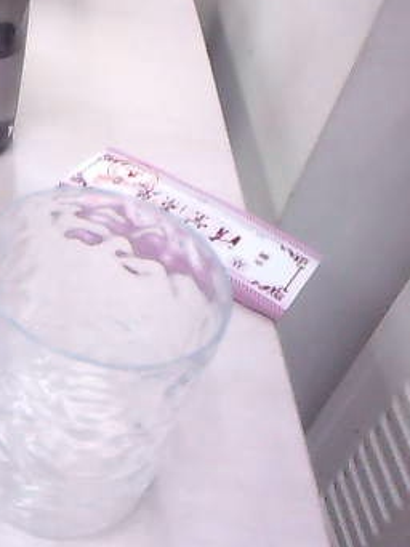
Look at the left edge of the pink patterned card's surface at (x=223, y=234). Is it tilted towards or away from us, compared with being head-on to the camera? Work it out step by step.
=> Normal (right, down, forward): [0.31, -0.70, -0.65]
Result: Towards.
